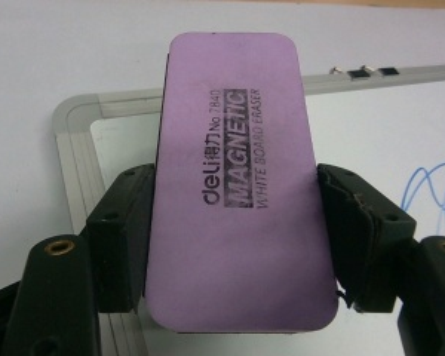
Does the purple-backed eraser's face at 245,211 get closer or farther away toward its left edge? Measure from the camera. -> Closer.
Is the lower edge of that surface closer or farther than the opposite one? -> Closer.
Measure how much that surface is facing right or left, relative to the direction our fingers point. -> Right by 2 degrees.
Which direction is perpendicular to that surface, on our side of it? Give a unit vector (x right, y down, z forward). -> [0.08, -0.35, -0.93]
